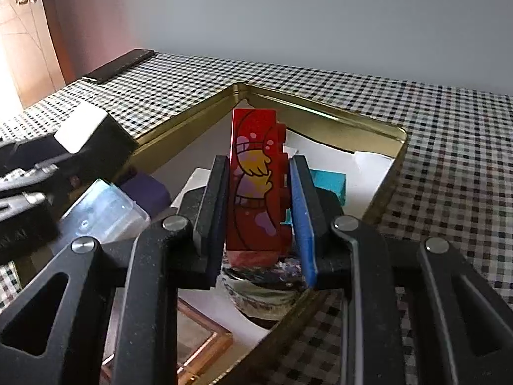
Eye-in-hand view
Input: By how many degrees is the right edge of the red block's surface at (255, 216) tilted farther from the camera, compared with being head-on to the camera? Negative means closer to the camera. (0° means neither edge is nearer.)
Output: 1
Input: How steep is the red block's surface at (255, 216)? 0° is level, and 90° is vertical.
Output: 38 deg
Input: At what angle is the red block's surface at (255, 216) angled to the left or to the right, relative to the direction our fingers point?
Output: 2 deg right
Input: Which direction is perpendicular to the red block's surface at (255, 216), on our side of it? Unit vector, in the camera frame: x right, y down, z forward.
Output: [0.03, -0.11, -0.99]
